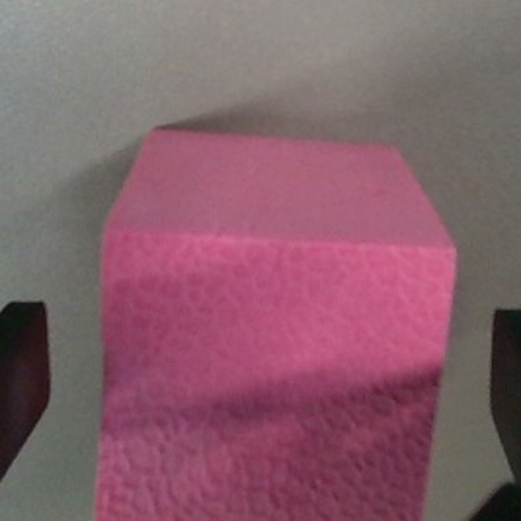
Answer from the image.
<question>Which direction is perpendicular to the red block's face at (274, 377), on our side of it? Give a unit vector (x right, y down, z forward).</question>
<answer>(0.01, 0.41, -0.91)</answer>
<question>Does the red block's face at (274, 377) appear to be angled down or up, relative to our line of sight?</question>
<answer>Down</answer>
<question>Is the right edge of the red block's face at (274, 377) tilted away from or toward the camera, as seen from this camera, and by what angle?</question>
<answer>2° away from the camera</answer>
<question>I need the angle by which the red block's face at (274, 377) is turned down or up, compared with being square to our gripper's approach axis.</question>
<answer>5° down</answer>
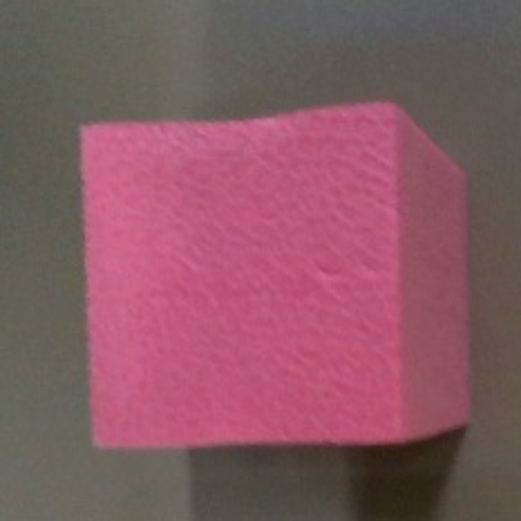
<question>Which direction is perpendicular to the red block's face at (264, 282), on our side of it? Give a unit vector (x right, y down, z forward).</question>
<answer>(-0.42, -0.15, -0.90)</answer>
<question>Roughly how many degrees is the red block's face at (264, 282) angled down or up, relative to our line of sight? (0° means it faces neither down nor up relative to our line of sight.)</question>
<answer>8° up</answer>
